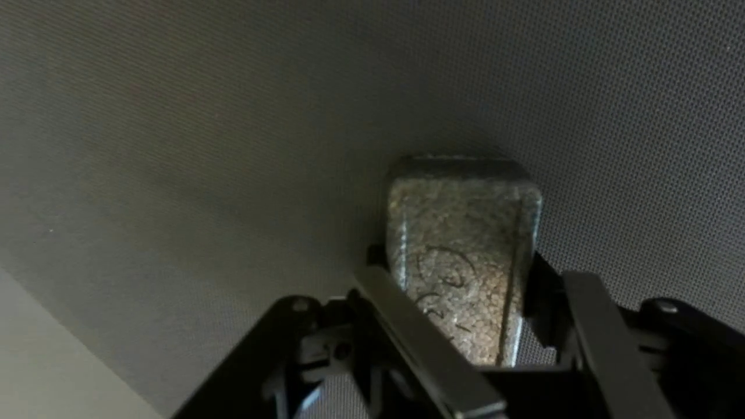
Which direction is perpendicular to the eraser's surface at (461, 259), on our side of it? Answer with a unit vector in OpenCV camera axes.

(-0.07, 0.35, -0.93)

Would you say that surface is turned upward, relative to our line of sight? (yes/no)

no

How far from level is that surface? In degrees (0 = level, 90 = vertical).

6°

